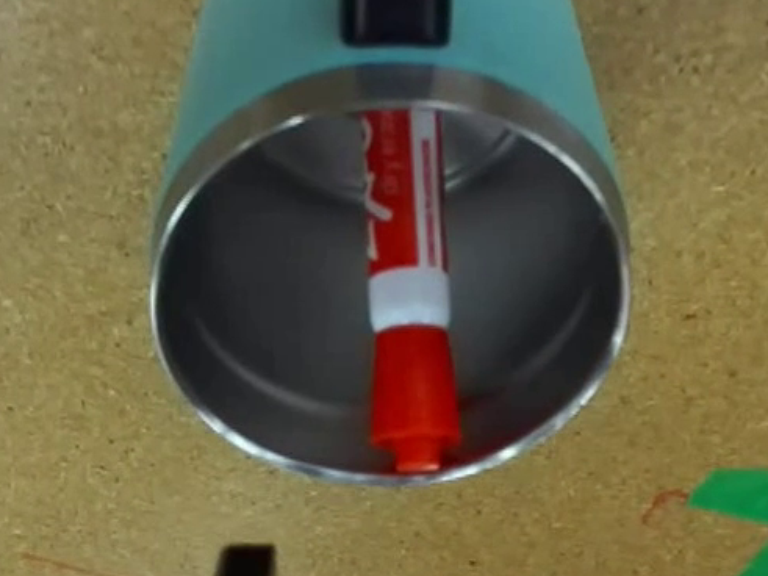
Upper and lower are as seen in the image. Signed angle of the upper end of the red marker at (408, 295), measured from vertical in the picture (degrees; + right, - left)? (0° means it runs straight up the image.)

-3

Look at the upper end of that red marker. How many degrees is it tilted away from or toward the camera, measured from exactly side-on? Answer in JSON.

{"direction": "away", "degrees": 14}

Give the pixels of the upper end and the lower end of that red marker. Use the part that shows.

(398, 110) and (418, 472)

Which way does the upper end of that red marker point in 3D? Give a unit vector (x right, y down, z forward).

(-0.05, -0.97, 0.24)

